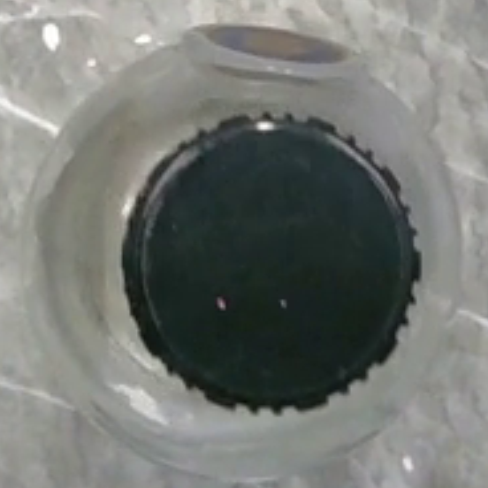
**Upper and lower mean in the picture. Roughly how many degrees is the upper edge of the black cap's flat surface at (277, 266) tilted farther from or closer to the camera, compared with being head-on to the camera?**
Closer by 1 degree

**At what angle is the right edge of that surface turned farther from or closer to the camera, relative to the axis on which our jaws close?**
Farther by 4 degrees

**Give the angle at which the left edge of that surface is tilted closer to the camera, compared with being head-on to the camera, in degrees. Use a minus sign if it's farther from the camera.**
4

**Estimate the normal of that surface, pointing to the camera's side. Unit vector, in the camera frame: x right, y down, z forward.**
x=0.04, y=0.00, z=-1.00

